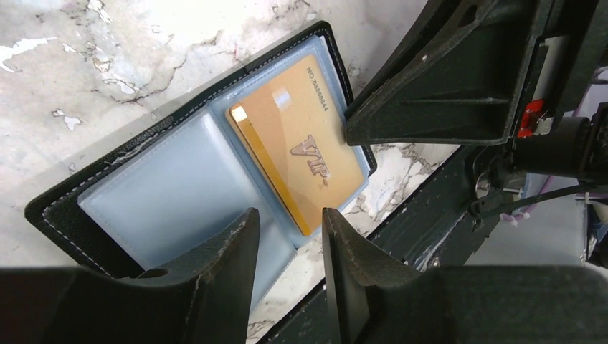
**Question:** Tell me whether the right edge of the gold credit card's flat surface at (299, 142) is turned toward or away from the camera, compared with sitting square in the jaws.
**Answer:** away

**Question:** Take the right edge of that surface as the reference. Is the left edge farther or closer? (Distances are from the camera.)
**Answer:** closer

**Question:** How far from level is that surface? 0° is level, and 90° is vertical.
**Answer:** 2 degrees

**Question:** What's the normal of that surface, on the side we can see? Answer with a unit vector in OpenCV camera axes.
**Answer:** x=0.57, y=0.16, z=-0.81

